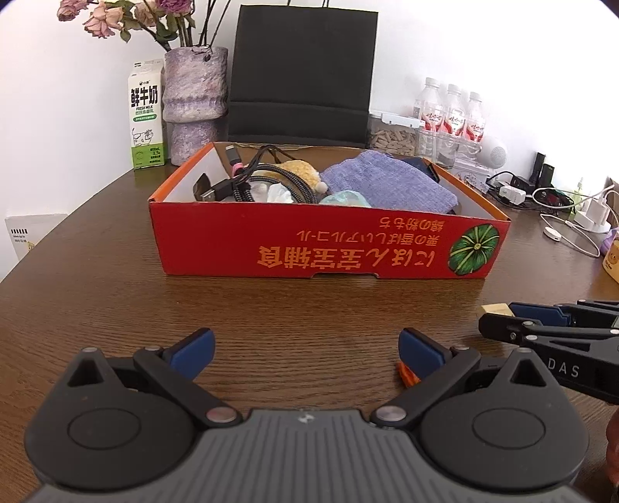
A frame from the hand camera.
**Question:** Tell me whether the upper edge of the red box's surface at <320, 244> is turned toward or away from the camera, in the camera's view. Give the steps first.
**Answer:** Normal (right, down, forward): x=0.08, y=0.58, z=-0.81
Result: Toward

